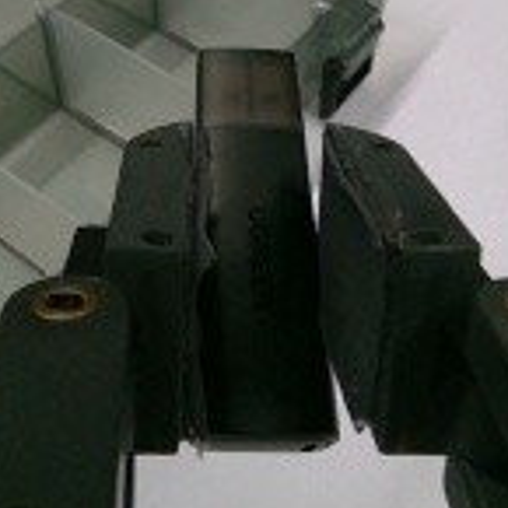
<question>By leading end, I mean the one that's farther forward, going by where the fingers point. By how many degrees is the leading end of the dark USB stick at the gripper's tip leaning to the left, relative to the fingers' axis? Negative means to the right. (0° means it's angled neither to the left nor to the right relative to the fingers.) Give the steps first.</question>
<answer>Ends: upper x=252, y=48; lower x=262, y=451
Axis, lower to upper (right, down, forward): (-0.02, -0.86, 0.52)
Fingers: (-0.06, -0.38, 0.92)
Result: -1</answer>
